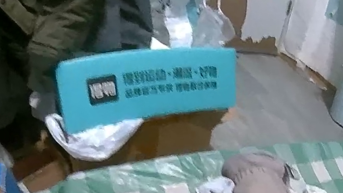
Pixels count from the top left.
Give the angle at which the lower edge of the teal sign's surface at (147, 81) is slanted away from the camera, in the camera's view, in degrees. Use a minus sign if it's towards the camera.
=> 7
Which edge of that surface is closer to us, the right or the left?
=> Left
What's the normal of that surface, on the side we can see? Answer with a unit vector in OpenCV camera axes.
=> (0.39, 0.17, -0.90)
